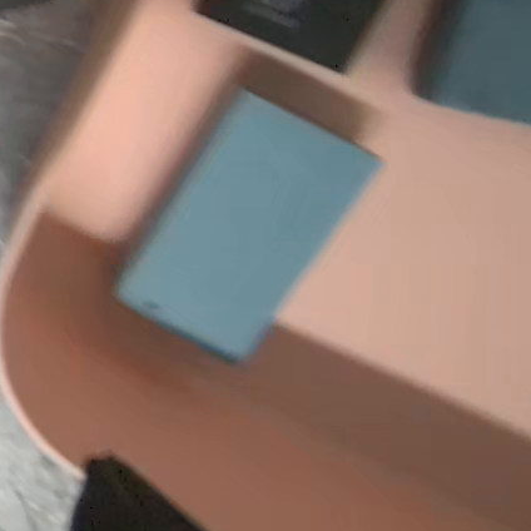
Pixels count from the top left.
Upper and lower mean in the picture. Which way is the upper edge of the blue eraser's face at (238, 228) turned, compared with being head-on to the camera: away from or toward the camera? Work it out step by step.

Normal (right, down, forward): (0.22, 0.33, -0.92)
Result: Toward the camera

